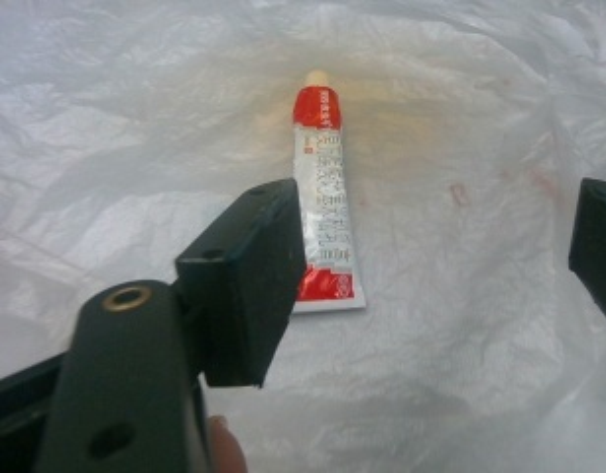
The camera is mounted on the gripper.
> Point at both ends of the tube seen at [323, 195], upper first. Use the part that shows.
[312, 71] and [334, 311]
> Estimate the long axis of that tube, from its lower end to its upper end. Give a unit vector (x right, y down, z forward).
(-0.05, -0.86, 0.51)
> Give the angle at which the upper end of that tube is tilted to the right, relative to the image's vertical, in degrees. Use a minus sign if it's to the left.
-5
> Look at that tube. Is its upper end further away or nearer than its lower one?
Further away.
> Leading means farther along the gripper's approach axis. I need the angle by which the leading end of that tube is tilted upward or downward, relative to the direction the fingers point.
43° upward.
